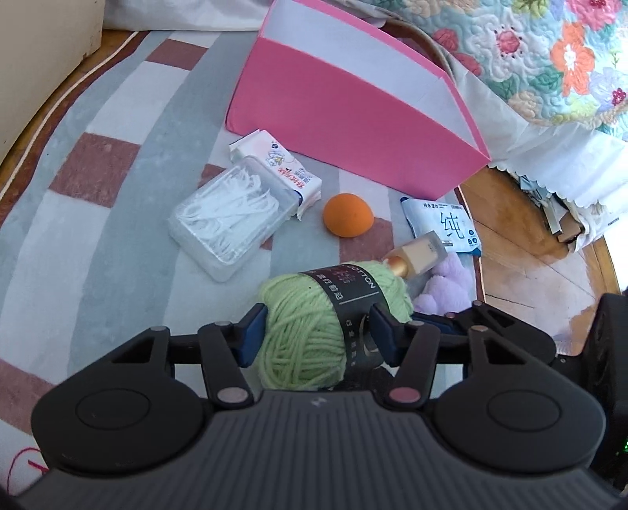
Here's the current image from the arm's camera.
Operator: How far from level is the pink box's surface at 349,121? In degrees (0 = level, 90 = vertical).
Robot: 89°
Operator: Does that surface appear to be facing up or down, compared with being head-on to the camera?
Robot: down
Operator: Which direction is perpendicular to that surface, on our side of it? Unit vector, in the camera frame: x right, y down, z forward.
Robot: x=-0.02, y=0.90, z=-0.43
